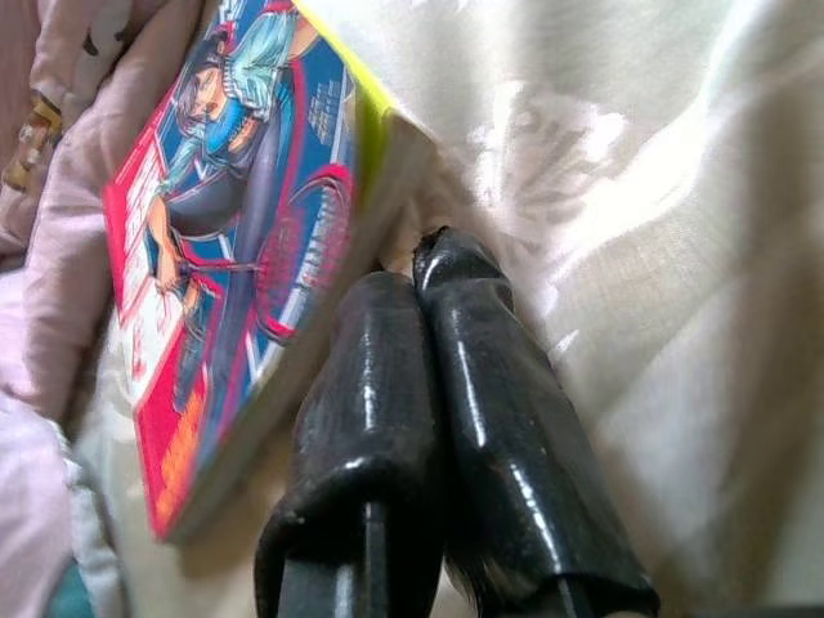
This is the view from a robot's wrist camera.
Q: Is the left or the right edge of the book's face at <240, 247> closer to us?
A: the right edge
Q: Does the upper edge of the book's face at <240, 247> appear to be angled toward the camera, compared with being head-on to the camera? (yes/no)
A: no
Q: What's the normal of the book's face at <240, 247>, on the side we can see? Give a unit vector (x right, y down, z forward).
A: x=-0.71, y=-0.19, z=-0.68
